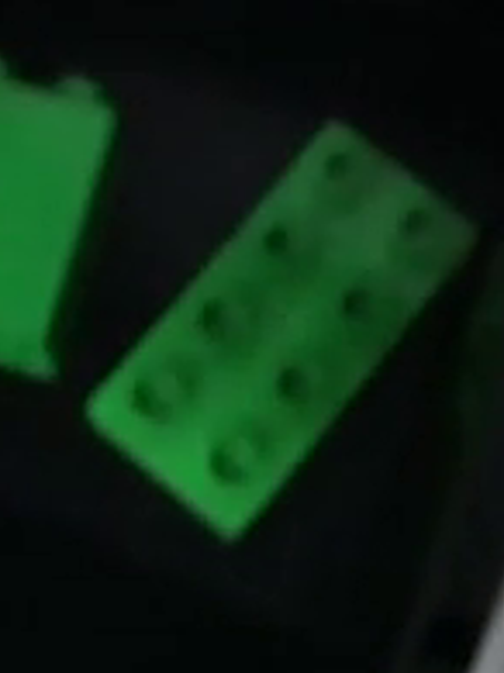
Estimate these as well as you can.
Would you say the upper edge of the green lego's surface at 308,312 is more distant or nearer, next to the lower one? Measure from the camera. more distant
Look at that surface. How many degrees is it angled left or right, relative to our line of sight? right by 5 degrees
